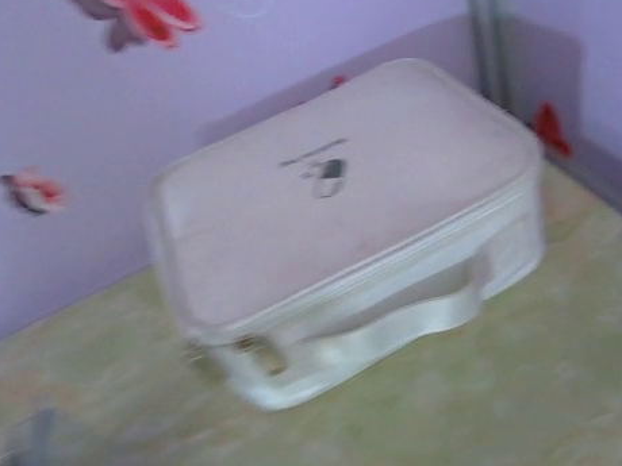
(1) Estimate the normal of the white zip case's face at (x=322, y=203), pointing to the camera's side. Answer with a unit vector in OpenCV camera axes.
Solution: [-0.36, -0.71, -0.60]
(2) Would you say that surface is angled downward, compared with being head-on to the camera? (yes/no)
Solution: No
